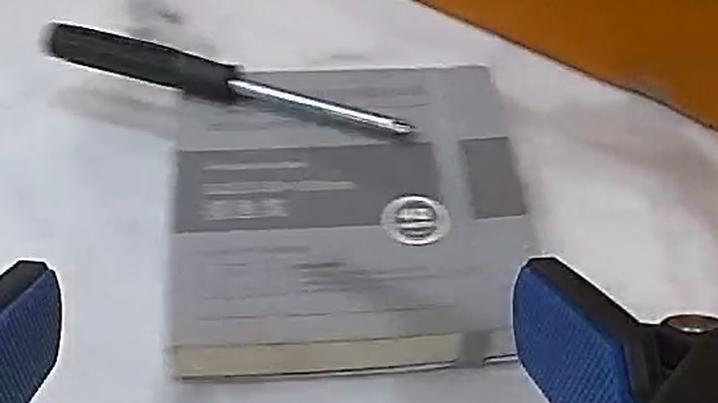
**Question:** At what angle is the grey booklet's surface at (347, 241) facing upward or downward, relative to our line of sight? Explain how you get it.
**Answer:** Normal (right, down, forward): [0.04, -0.62, -0.79]
Result: 36° up.

